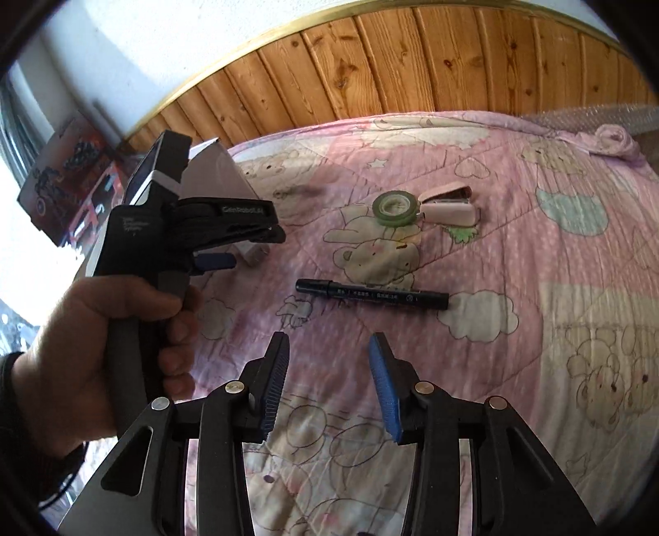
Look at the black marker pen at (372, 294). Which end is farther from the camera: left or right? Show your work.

Ends: left (295, 284); right (448, 302)
Axis, right to left (right, down, forward): x=-0.90, y=-0.07, z=0.43
Result: Left

